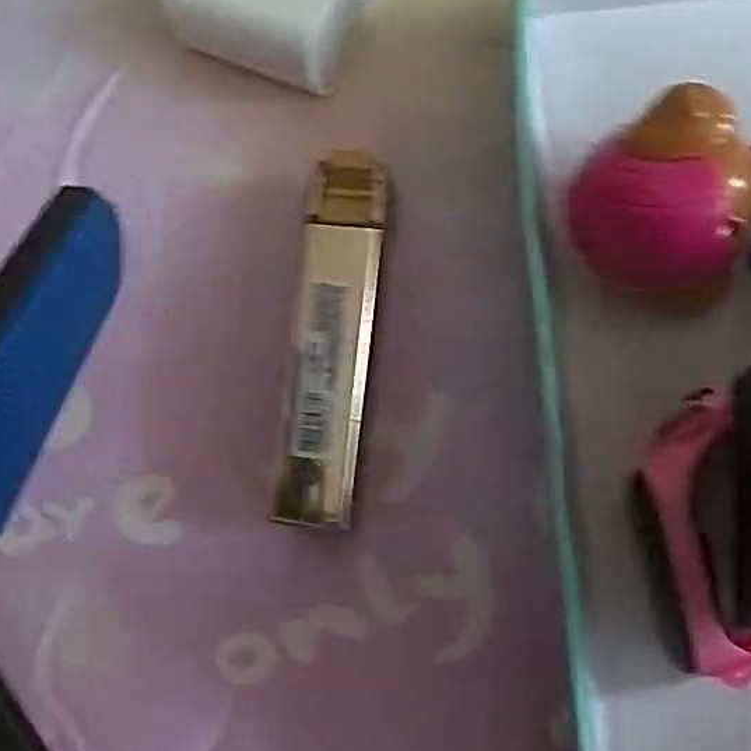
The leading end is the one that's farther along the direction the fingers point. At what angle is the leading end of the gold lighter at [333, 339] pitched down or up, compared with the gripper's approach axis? 41 degrees up
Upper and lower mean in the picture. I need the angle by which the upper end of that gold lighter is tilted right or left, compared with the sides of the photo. 7 degrees right
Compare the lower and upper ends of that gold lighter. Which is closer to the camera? the lower end
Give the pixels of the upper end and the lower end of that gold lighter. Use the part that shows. [356, 150] and [312, 527]
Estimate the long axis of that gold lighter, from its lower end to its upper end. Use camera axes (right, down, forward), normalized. x=0.10, y=-0.99, z=0.10
